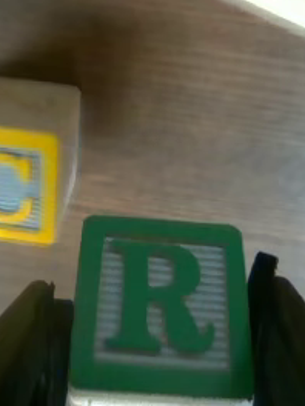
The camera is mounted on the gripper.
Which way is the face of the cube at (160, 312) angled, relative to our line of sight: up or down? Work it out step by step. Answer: Normal (right, down, forward): x=0.06, y=-0.51, z=-0.86
Result: Up
